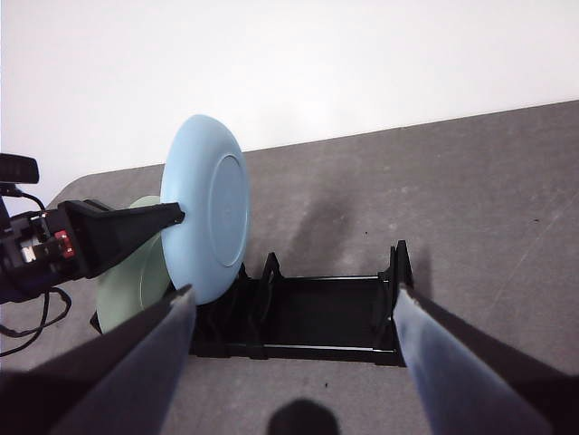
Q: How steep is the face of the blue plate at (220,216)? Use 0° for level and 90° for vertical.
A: 83°
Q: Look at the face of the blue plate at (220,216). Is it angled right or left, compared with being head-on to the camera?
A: right
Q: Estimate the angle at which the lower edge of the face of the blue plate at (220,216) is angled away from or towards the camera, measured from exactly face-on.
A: away by 4°
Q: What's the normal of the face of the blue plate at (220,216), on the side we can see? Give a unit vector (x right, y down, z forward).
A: (0.95, 0.03, -0.30)
